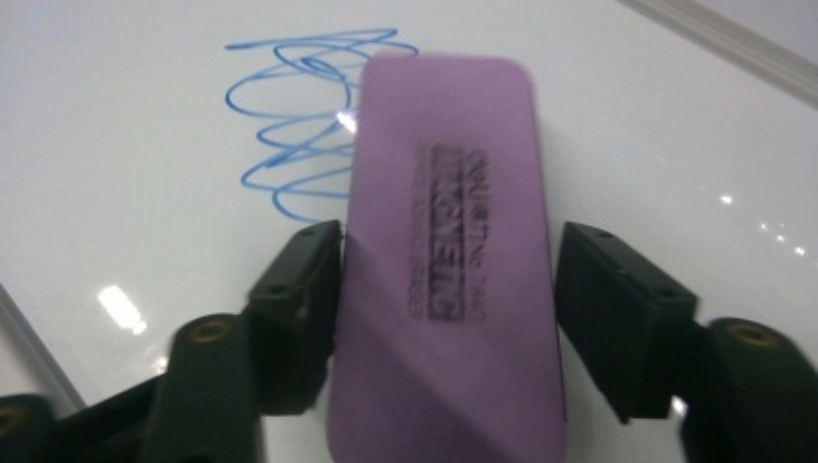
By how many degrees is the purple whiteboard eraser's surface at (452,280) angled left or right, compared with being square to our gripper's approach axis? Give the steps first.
Normal (right, down, forward): (-0.02, -0.30, -0.95)
Fingers: (-0.01, -0.31, 0.95)
Result: left by 2°

